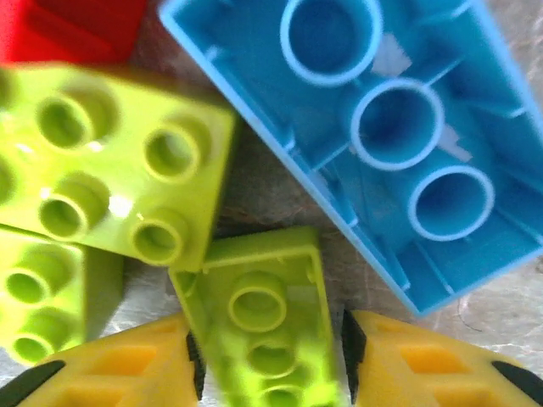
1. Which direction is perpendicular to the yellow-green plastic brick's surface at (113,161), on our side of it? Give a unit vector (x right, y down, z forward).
x=-0.04, y=0.42, z=-0.91
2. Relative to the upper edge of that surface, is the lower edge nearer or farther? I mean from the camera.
Farther
